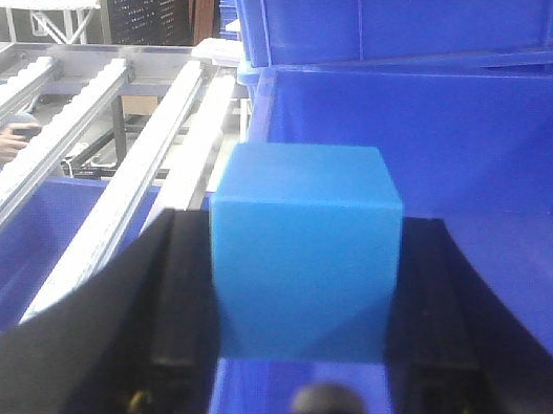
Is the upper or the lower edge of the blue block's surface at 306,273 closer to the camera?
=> The upper edge
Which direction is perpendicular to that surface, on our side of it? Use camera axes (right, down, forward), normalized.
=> [-0.03, 0.49, -0.87]
